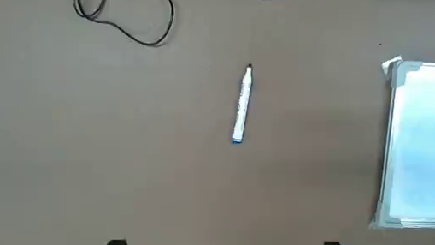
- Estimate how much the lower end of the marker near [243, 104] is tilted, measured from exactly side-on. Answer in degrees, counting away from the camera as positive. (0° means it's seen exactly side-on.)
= 1
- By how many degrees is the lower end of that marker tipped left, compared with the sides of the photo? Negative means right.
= 9
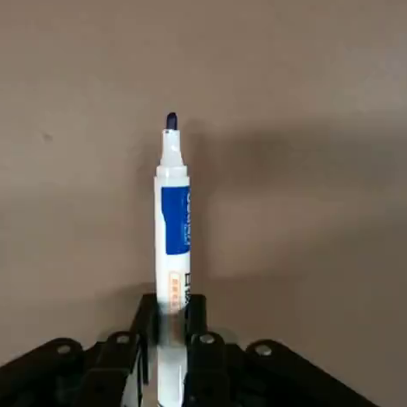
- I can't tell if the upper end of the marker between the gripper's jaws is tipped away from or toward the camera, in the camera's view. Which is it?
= toward
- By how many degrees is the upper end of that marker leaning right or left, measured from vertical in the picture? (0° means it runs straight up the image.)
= 0°
